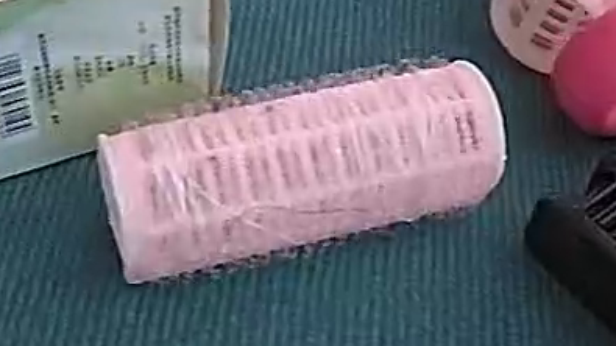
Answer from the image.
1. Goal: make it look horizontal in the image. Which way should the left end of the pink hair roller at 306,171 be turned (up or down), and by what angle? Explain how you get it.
Ends: left 108,219; right 504,122
Result: turn it 14° up
